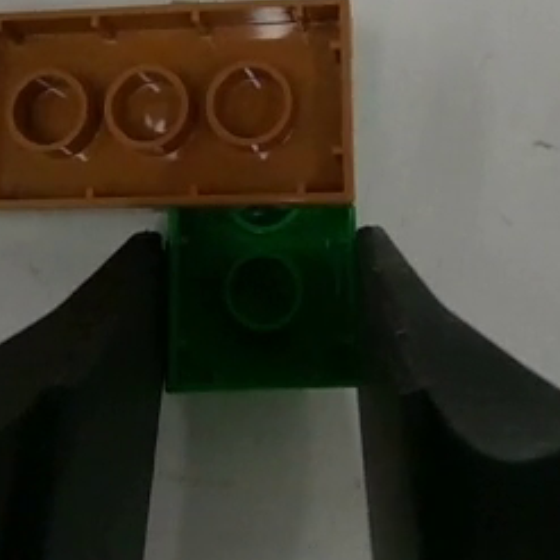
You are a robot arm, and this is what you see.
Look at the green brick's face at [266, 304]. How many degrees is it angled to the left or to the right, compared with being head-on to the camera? right by 5°
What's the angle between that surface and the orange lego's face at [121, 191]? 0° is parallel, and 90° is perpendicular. 3°
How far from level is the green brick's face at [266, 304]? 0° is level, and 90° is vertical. 6°
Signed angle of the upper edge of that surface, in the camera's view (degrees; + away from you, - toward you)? 2
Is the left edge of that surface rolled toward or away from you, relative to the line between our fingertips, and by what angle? toward by 8°
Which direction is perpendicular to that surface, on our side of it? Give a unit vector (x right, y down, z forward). [0.11, -0.06, -0.99]
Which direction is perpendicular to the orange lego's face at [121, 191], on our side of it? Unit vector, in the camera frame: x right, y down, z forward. [0.06, -0.10, -0.99]
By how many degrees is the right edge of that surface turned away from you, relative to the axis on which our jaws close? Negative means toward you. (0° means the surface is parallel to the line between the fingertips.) 5
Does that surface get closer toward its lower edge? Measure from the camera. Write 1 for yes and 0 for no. 1
